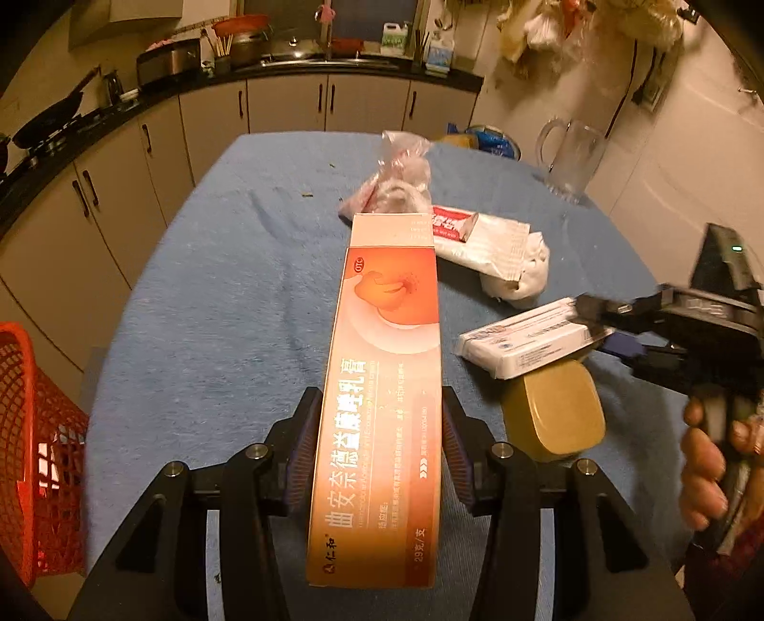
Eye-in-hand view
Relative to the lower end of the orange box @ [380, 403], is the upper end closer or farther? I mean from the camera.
farther

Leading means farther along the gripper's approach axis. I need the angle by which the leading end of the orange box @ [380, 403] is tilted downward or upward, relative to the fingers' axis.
40° up

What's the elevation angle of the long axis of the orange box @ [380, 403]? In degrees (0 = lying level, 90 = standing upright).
3°

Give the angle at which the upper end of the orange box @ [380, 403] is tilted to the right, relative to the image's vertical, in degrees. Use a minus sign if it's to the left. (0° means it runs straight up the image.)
2

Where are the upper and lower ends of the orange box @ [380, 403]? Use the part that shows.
[387, 211] and [371, 591]

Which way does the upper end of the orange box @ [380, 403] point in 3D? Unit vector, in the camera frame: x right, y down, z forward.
(0.03, -0.80, 0.59)

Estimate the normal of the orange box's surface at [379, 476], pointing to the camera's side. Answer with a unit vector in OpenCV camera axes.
(0.01, -0.62, -0.78)

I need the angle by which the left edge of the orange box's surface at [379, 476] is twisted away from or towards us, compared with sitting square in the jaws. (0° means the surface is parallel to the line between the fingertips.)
1° away

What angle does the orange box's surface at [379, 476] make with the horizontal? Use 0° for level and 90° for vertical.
8°

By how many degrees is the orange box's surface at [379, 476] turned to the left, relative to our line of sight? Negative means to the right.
0

